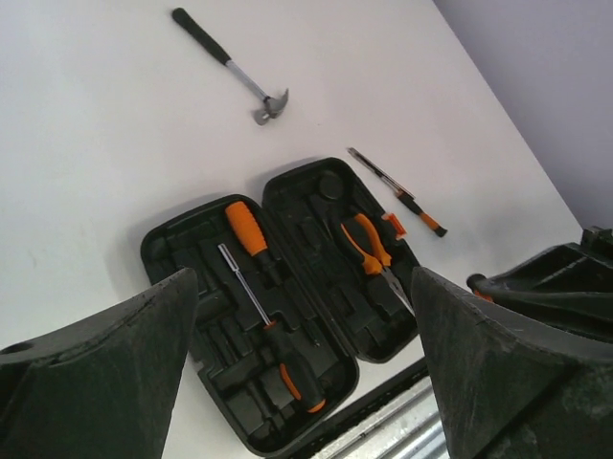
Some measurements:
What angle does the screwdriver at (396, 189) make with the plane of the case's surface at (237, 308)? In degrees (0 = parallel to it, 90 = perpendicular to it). 0 degrees.
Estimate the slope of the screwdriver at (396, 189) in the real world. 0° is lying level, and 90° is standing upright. 1 degree.
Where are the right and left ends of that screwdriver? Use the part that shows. (444, 235) and (349, 145)
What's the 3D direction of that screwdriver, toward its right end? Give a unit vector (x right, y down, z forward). [0.73, 0.69, -0.02]
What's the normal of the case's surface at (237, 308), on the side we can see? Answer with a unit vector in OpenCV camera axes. [0.35, -0.38, -0.85]
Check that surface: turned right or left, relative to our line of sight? Right.
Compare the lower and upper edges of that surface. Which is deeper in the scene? Upper.
